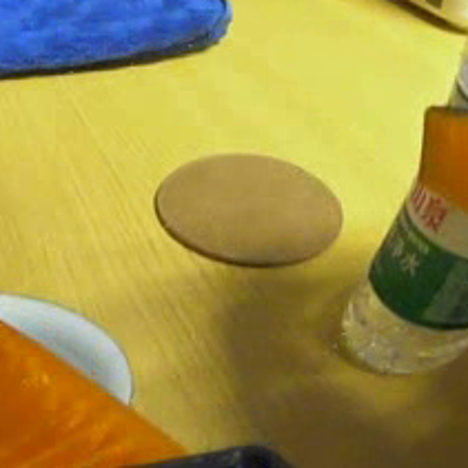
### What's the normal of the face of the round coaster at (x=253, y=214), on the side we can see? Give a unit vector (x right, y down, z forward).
[0.19, -0.77, -0.61]

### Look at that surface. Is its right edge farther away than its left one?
yes

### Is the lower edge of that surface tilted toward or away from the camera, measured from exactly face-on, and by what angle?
53 degrees toward

